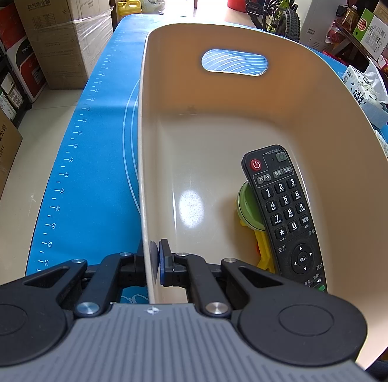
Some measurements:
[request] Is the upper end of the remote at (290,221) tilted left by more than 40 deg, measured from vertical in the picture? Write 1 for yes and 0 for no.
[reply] 0
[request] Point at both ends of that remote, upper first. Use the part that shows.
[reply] (261,146) and (308,298)
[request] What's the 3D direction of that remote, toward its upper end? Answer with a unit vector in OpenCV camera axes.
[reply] (-0.33, -0.93, 0.16)
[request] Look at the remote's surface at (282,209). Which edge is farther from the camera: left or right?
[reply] The right edge
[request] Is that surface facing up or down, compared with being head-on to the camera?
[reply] Up
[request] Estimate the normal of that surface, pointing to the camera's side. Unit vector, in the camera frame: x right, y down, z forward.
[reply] (0.14, -0.21, -0.97)
